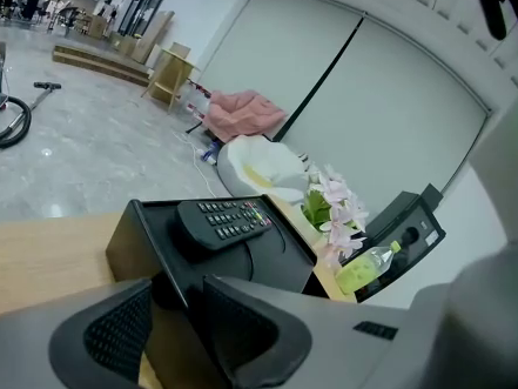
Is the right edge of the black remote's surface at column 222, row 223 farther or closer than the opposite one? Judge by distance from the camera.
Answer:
farther
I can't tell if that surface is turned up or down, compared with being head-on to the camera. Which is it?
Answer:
up
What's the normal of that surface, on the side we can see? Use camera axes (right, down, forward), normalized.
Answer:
(0.69, -0.67, -0.27)
